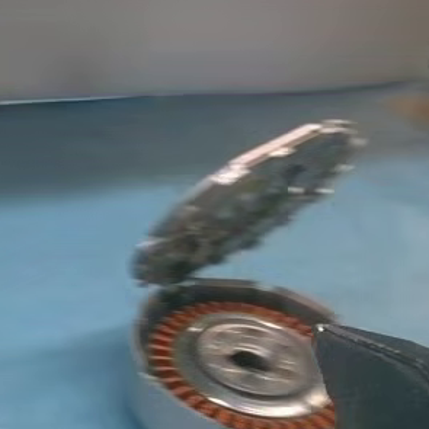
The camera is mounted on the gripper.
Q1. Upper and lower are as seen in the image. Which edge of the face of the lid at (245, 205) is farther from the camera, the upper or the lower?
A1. lower

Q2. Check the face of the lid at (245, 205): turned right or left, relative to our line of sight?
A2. right

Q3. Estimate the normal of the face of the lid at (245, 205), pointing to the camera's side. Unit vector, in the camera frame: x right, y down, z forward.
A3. [0.47, 0.67, -0.57]

